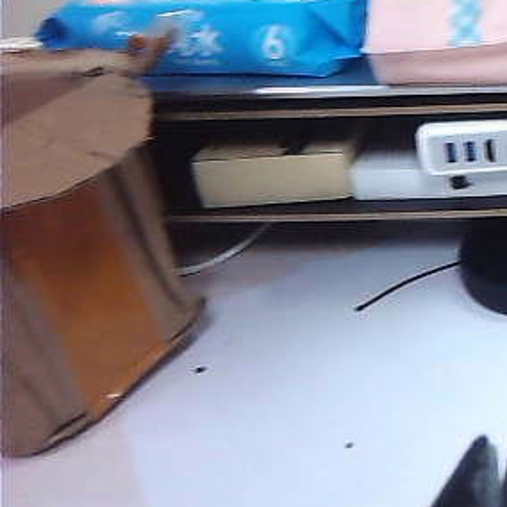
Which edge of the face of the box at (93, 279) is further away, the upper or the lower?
the lower edge
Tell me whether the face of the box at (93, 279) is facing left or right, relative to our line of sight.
right
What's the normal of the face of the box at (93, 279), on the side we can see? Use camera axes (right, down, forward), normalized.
(0.82, 0.10, -0.57)
